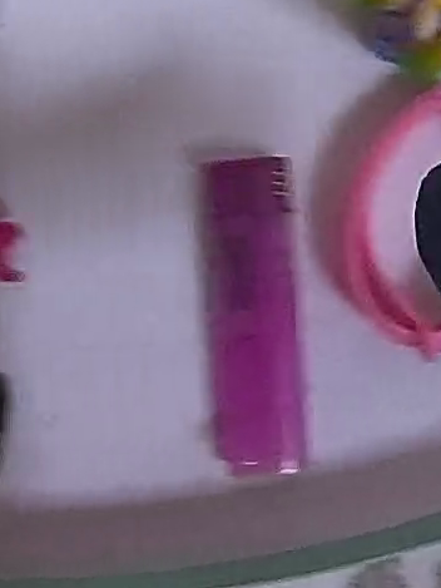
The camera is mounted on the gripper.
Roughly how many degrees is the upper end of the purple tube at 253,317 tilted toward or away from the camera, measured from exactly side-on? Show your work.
Ends: upper 237,158; lower 264,475
Axis, lower to upper (right, down, forward): x=-0.10, y=-0.99, z=-0.08
Result: 7 degrees toward the camera
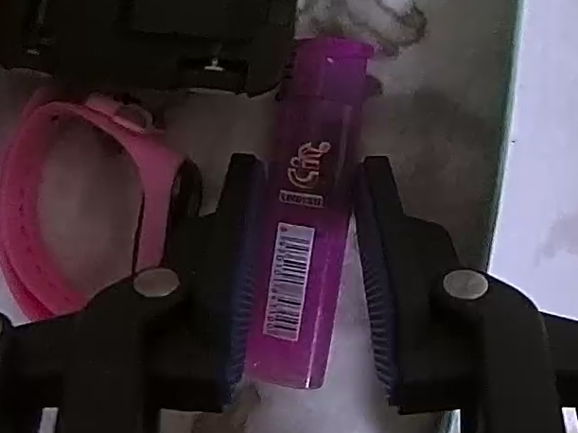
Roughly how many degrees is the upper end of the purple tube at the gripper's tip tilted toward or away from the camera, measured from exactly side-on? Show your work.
Ends: upper 330,37; lower 282,386
Axis, lower to upper (right, down, forward): x=0.14, y=-0.99, z=-0.05
Result: 2 degrees toward the camera
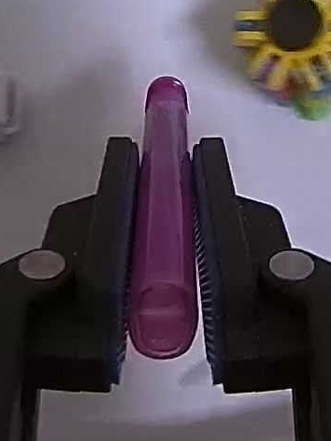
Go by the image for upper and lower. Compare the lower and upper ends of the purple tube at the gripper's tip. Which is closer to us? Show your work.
Ends: lower 161,360; upper 166,77
Axis, upper to lower (right, down, forward): x=-0.01, y=0.67, z=-0.75
Result: the lower end
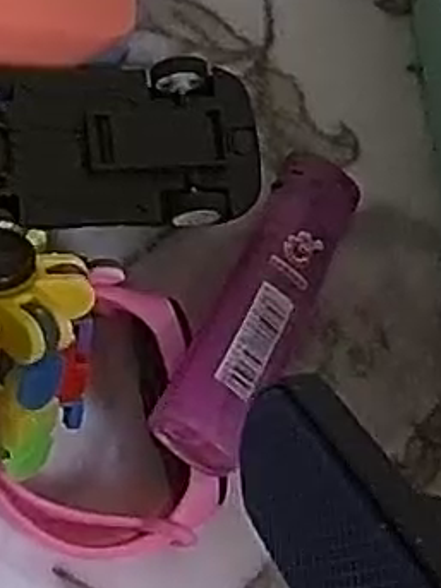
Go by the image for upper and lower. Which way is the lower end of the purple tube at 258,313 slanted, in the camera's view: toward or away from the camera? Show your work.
Ends: lower 179,459; upper 328,164
Axis, upper to lower (right, down, forward): x=-0.38, y=0.69, z=-0.62
Result: toward the camera
